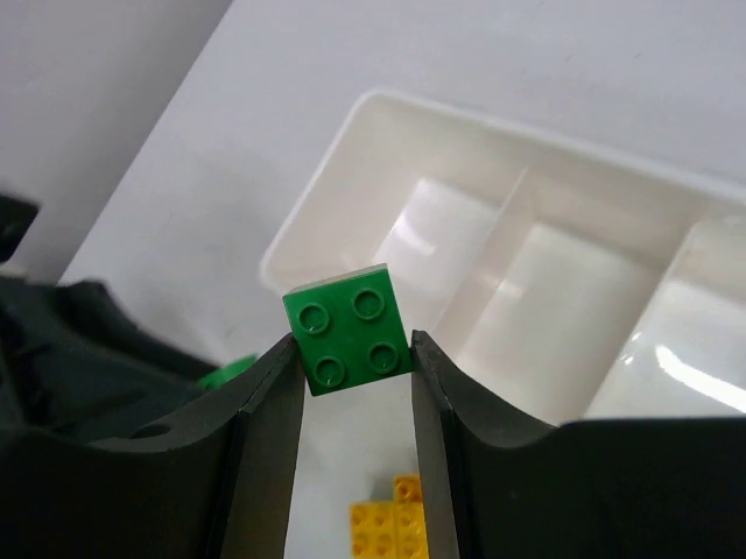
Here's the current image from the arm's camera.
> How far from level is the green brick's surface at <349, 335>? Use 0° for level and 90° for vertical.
37 deg
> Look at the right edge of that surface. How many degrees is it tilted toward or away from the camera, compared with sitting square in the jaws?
away by 2 deg
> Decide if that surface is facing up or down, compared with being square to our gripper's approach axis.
up
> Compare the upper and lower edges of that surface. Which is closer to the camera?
upper
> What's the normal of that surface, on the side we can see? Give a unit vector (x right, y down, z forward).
x=0.02, y=0.13, z=-0.99
